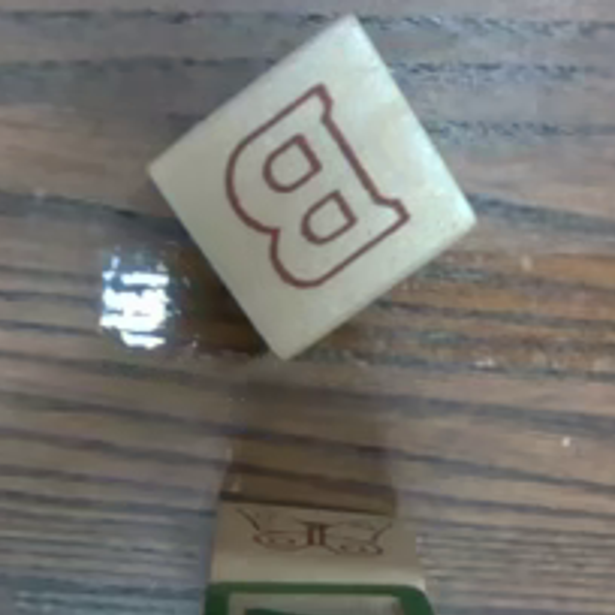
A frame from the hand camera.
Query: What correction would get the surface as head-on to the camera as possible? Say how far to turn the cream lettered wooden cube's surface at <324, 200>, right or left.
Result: turn it left by 5 degrees
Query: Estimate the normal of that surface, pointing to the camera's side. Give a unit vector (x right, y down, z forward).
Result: (0.07, 0.10, -0.99)
